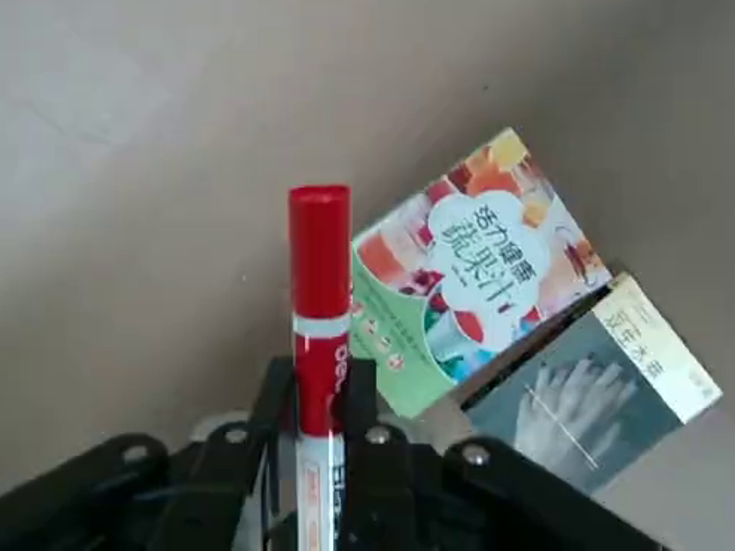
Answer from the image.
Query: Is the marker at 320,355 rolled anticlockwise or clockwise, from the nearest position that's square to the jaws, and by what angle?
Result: 2° clockwise
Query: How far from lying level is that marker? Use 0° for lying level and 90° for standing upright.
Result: 5°
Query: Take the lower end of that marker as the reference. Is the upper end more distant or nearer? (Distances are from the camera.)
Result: Nearer
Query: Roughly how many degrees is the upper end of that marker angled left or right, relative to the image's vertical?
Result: 0°
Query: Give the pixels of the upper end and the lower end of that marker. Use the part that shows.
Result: 321,185 and 318,550
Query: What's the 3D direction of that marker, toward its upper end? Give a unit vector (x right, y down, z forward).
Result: [0.03, -0.93, -0.37]
